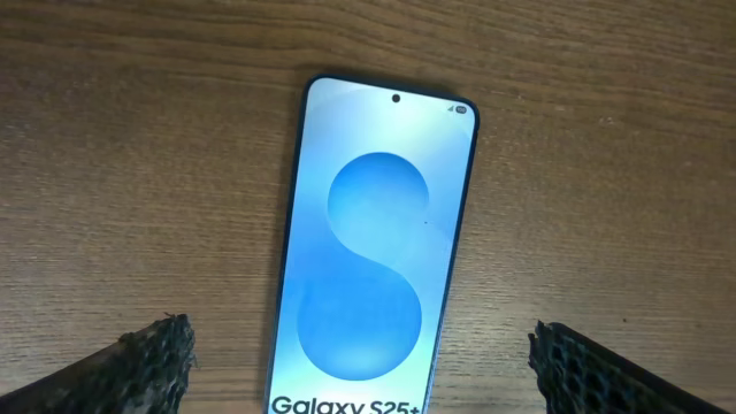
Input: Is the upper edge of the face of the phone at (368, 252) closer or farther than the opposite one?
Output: Closer
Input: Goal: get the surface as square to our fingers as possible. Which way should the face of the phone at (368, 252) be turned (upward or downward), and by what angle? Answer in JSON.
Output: {"turn": "down", "degrees": 18}
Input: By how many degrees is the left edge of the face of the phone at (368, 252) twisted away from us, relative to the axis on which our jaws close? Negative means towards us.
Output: -8
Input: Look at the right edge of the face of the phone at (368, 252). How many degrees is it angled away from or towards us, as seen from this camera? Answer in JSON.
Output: {"direction": "away", "degrees": 8}
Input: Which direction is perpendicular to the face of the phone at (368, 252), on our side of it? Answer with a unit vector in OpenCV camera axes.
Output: x=0.14, y=0.14, z=-0.98
